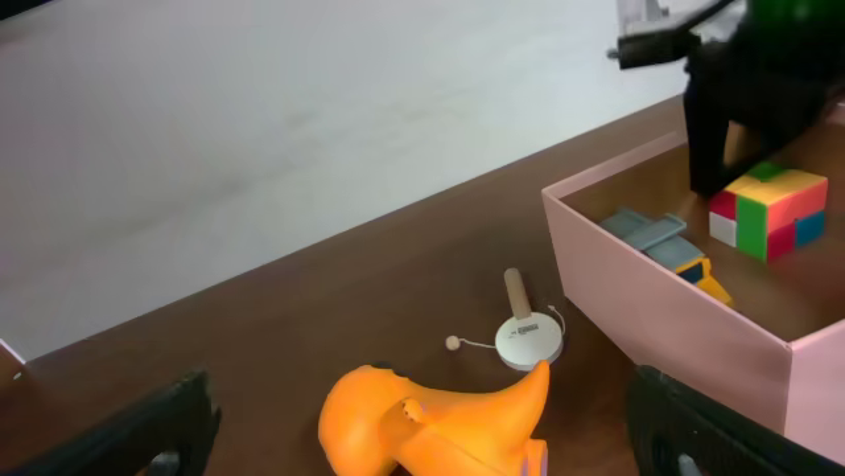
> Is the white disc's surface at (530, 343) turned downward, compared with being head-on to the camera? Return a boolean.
false
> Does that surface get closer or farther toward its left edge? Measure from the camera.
farther
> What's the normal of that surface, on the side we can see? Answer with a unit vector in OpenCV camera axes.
[-0.38, -0.78, -0.49]
